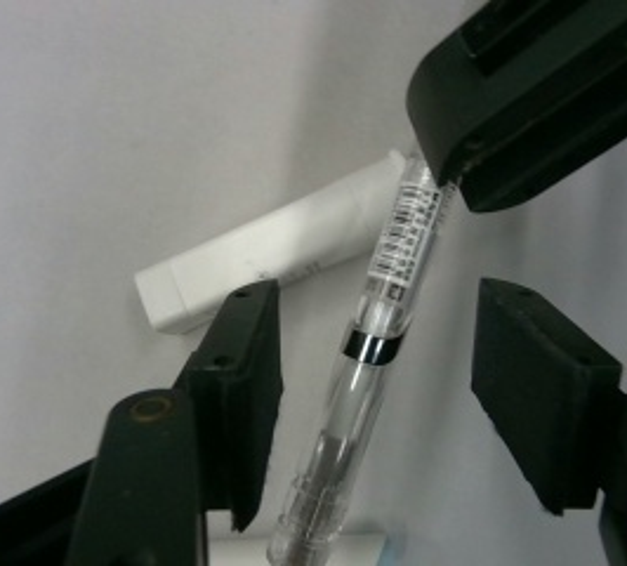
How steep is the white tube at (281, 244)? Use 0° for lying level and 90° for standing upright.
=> 4 degrees.
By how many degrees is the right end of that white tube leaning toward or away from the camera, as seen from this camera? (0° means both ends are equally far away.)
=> Toward by 7 degrees.
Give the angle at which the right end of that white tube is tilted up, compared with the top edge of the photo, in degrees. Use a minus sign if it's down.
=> 25
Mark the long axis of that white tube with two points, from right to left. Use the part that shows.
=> (414, 182) and (143, 308)
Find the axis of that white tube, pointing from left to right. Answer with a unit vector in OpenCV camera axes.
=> (0.91, -0.42, -0.09)
